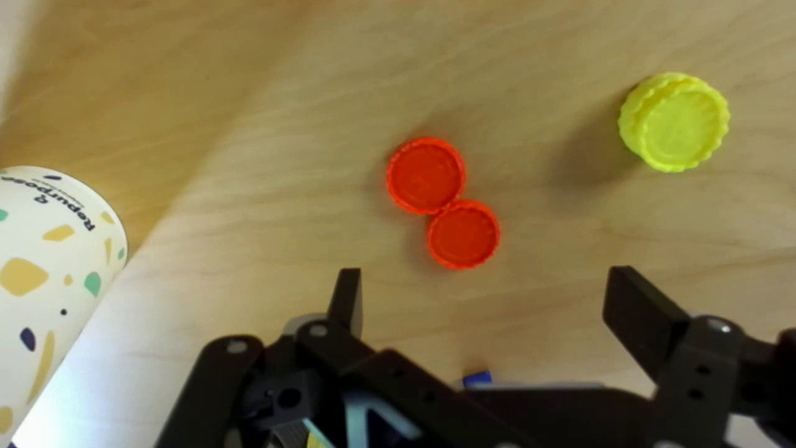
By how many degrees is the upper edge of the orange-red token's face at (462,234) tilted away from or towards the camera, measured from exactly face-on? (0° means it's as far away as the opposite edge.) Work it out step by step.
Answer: Normal (right, down, forward): x=0.07, y=0.50, z=-0.86
Result: Towards by 32 degrees.
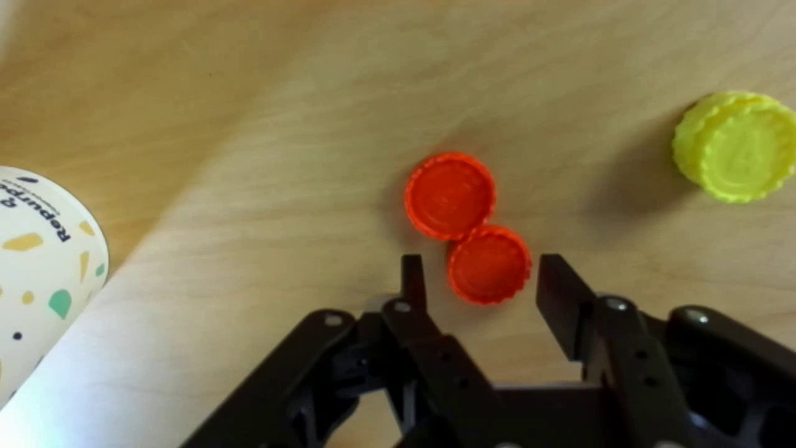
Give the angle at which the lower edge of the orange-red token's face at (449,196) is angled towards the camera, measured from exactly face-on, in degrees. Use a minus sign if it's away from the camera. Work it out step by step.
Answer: Normal (right, down, forward): x=-0.01, y=0.34, z=-0.94
Result: -16
